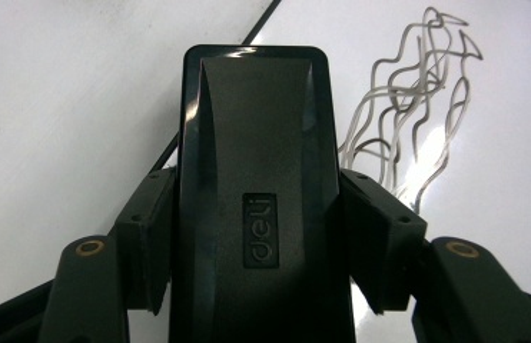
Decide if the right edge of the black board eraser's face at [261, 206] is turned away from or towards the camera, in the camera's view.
away from the camera
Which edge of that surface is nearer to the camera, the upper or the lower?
the lower edge
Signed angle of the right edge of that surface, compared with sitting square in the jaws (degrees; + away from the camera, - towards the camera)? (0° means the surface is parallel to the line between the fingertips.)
2
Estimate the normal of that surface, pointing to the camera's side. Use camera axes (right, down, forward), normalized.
(0.16, -0.29, -0.94)
